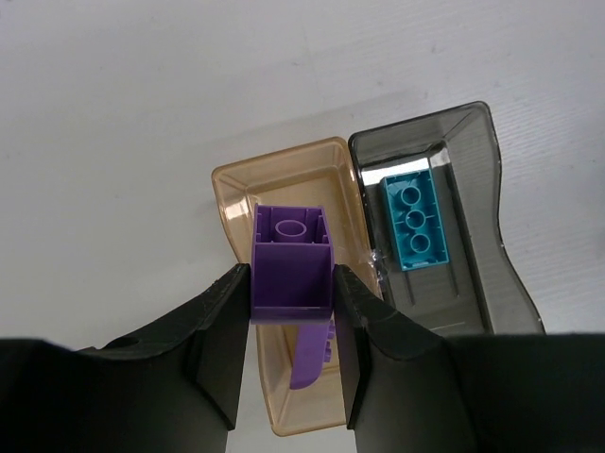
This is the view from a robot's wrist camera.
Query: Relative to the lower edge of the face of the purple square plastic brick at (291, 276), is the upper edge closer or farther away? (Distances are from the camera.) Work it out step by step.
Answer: Normal (right, down, forward): (0.09, 0.07, -0.99)
Result: Closer
